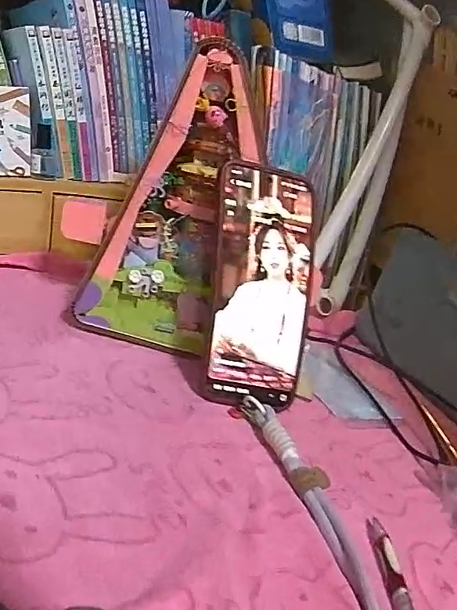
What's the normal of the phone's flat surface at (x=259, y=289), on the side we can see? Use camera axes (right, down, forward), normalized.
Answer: x=0.31, y=0.09, z=-0.95
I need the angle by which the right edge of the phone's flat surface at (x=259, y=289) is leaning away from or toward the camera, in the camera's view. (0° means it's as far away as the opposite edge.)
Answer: away from the camera by 21°
